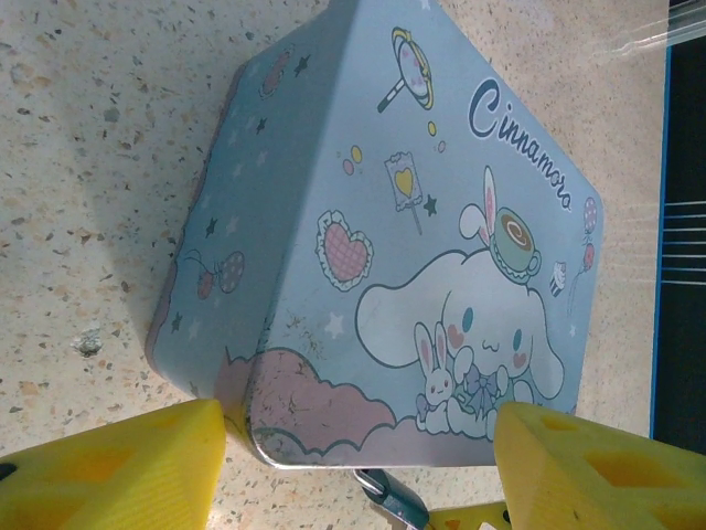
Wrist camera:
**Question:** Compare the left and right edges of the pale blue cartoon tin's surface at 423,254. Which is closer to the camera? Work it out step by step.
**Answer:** Normal (right, down, forward): [0.65, 0.01, -0.76]
Result: left

